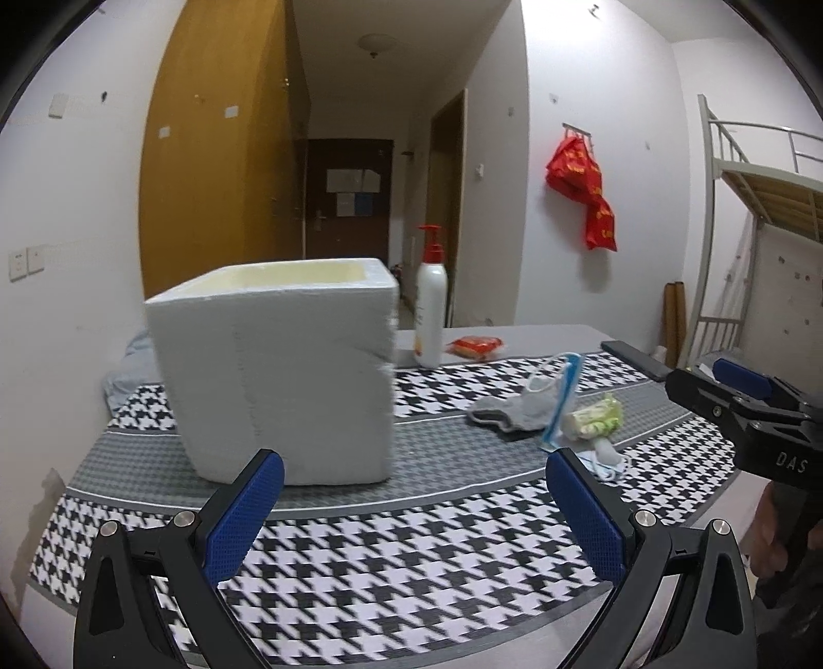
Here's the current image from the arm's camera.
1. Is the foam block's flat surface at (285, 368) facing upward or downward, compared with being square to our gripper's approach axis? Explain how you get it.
Normal (right, down, forward): [0.19, 0.34, -0.92]
Fingers: [0.00, -0.19, 0.98]
Result: Down
